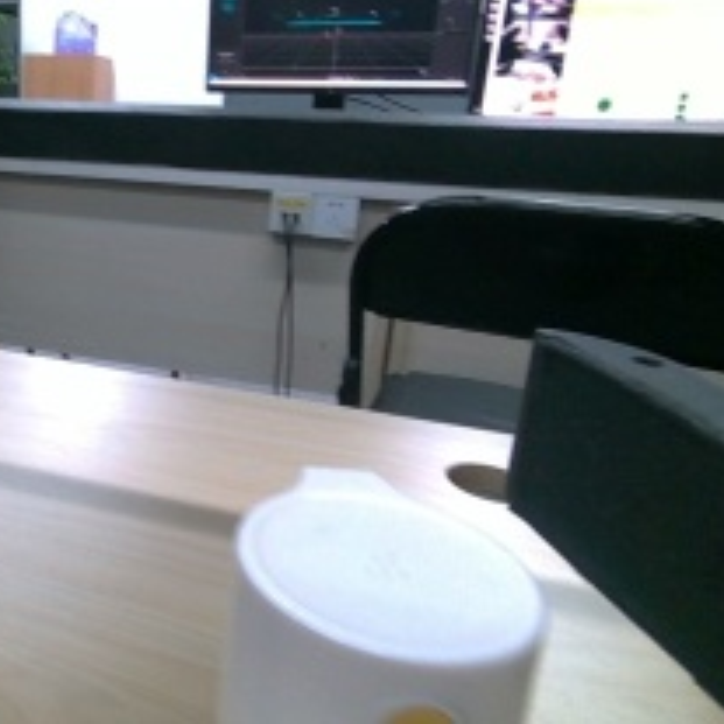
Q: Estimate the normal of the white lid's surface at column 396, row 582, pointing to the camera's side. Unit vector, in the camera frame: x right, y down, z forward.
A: x=0.13, y=-0.94, z=-0.31
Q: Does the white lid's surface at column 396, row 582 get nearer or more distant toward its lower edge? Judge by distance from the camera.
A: Nearer
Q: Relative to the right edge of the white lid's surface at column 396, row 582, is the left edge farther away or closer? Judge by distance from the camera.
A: Closer
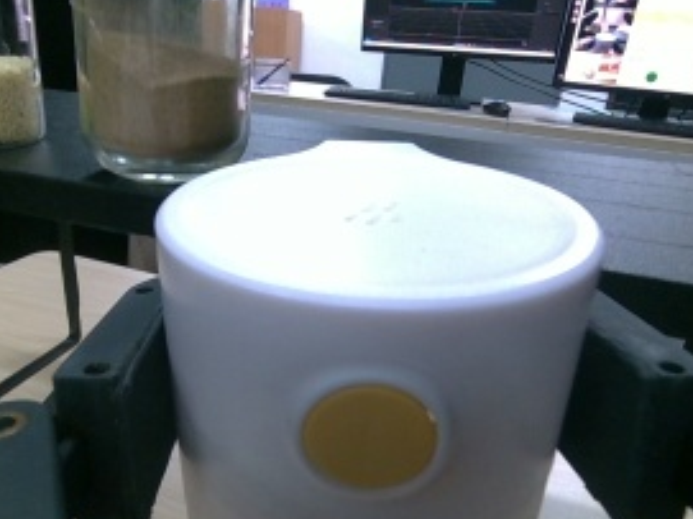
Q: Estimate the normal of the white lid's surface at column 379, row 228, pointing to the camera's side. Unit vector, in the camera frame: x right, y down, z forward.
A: x=0.06, y=-0.89, z=-0.46
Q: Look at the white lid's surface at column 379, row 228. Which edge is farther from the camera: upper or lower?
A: Upper
